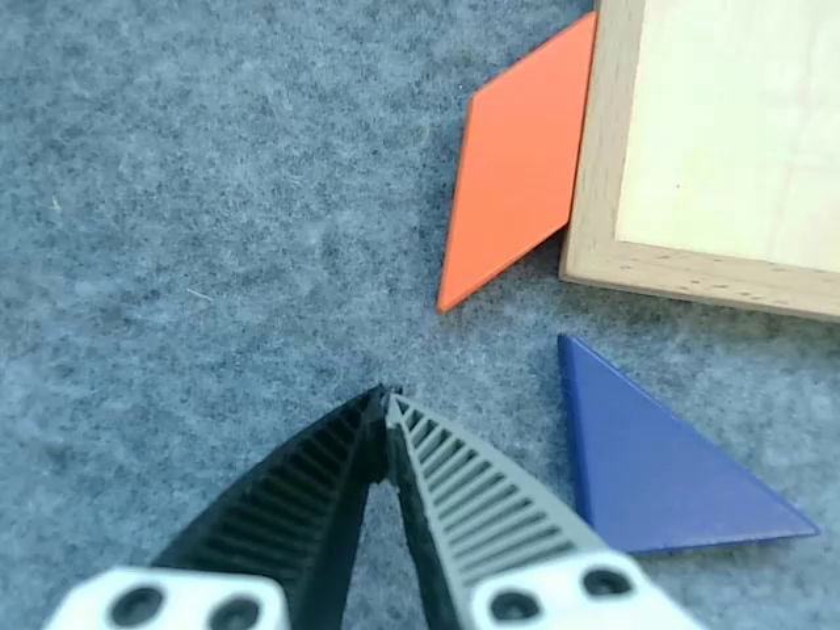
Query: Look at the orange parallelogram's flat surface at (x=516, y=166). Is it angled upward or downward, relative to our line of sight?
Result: up
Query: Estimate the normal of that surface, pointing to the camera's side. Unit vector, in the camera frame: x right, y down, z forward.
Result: x=-0.02, y=-0.08, z=-1.00
